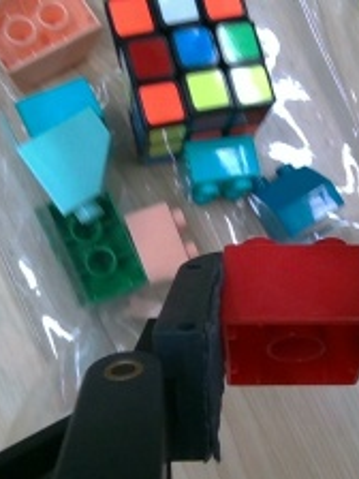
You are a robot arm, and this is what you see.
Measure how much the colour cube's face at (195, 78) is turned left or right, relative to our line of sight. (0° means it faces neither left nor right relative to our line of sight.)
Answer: Right by 6°.
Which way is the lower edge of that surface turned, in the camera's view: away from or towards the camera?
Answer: Towards.
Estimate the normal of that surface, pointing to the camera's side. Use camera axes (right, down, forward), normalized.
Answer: [0.06, -0.13, -0.99]
